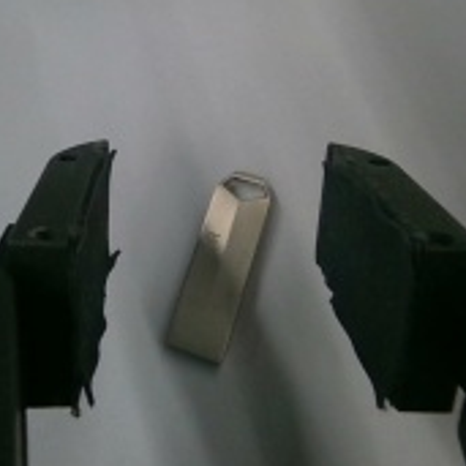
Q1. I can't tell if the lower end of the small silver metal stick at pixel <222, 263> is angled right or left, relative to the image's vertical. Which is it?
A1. Left.

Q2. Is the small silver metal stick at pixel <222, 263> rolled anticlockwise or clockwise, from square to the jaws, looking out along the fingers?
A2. Clockwise.

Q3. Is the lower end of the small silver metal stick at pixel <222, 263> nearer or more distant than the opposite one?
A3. Nearer.

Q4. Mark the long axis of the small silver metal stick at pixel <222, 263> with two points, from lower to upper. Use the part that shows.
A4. <190, 355> and <251, 174>

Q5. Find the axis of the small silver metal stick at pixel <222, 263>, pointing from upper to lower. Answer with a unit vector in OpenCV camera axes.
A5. [-0.31, 0.92, -0.25]

